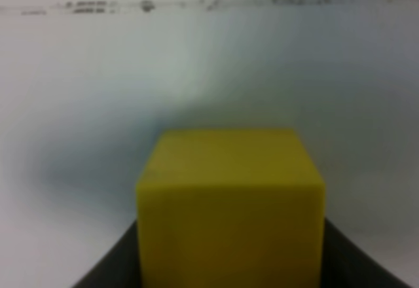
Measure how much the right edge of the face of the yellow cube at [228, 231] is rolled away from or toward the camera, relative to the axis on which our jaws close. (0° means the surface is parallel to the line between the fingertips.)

4° toward

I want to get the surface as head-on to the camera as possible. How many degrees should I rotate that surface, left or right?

0°

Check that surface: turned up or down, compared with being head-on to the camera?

Down

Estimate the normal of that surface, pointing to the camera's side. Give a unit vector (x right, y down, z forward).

x=-0.04, y=0.30, z=-0.95

